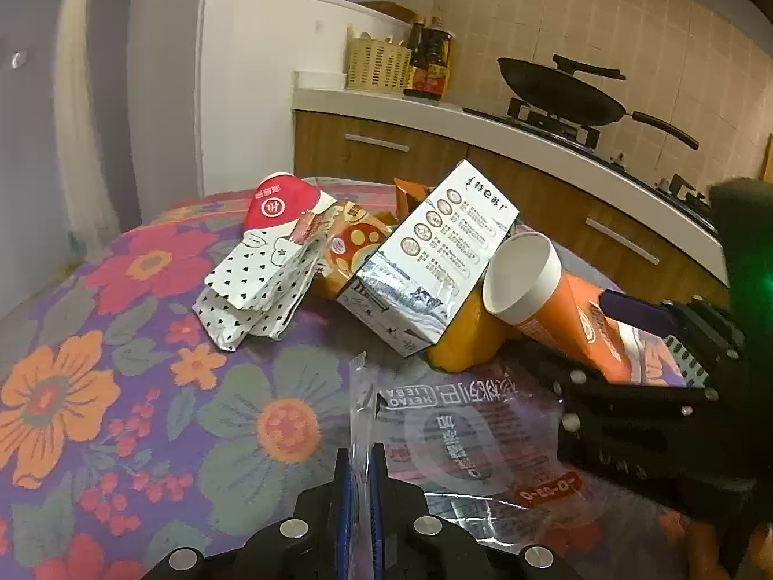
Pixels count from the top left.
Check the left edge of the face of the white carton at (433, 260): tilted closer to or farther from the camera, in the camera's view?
closer

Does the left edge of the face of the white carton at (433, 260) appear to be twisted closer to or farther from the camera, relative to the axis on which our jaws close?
closer

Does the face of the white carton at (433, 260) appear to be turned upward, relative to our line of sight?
yes

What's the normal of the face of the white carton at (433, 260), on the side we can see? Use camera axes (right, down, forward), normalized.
x=0.40, y=-0.36, z=-0.84

